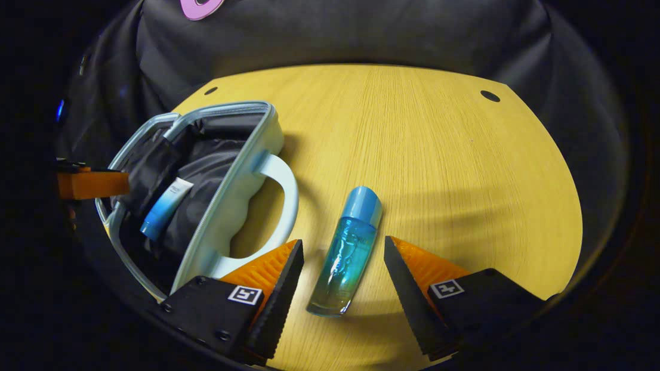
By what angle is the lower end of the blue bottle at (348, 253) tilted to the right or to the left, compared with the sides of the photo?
left by 19°
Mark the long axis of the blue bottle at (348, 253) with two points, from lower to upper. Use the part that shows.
(324, 316) and (369, 187)
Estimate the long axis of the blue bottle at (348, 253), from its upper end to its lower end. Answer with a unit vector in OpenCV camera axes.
[-0.31, 0.88, -0.36]
